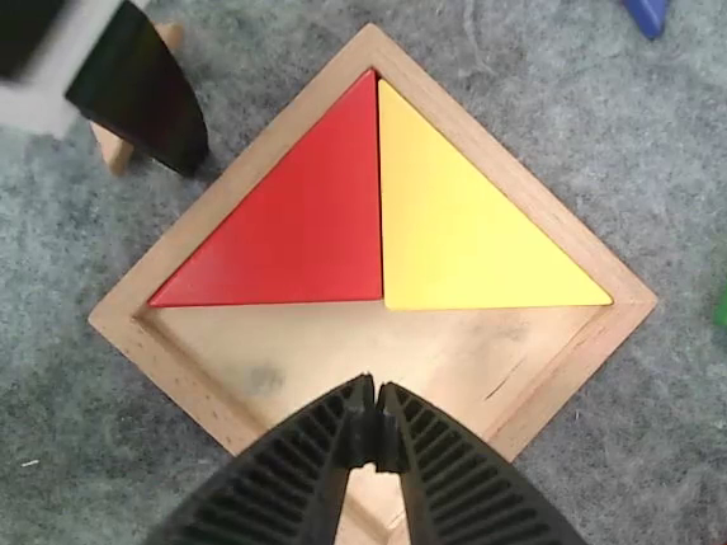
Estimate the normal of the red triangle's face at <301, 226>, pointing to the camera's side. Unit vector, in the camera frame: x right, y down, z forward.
[-0.06, -0.05, -1.00]
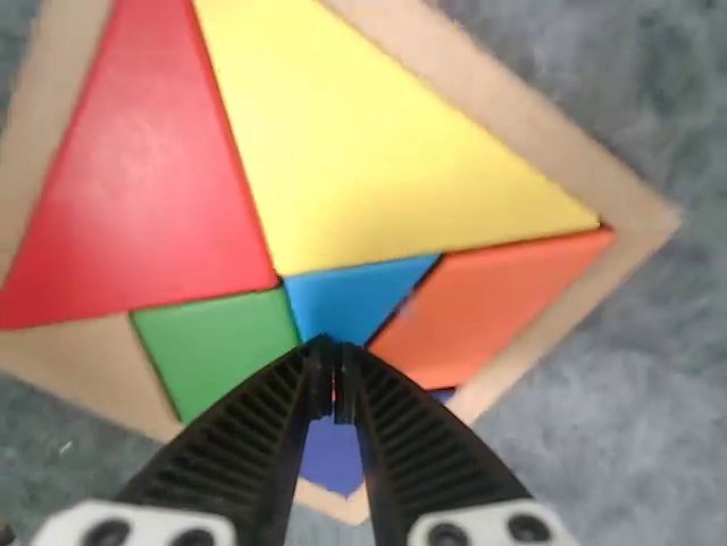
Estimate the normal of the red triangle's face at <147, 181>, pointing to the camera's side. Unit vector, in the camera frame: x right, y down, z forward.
[-0.04, 0.47, -0.88]
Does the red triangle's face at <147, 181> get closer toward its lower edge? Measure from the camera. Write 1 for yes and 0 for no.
0
